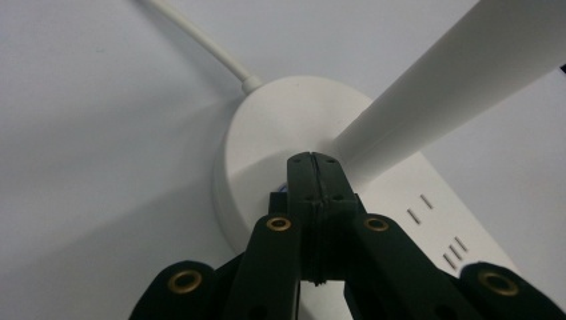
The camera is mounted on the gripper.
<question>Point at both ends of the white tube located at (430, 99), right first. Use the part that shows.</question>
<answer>(565, 1) and (339, 166)</answer>
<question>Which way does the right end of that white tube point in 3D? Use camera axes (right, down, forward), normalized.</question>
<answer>[0.35, -0.40, -0.85]</answer>
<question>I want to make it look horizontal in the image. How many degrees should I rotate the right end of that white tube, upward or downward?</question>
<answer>turn it downward by 36 deg</answer>
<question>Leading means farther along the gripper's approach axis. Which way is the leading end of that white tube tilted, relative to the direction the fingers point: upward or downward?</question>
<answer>downward</answer>
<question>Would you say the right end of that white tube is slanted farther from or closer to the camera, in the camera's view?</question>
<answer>closer to the camera</answer>
